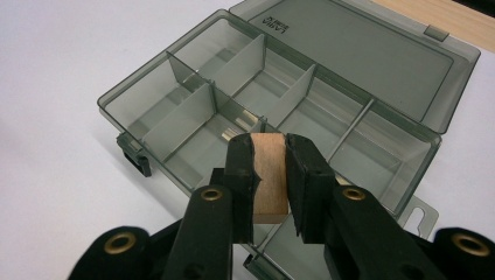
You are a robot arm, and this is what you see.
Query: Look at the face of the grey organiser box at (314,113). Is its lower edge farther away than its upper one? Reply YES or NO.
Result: NO
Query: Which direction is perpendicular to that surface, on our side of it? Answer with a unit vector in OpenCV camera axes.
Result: (-0.02, -0.42, -0.91)
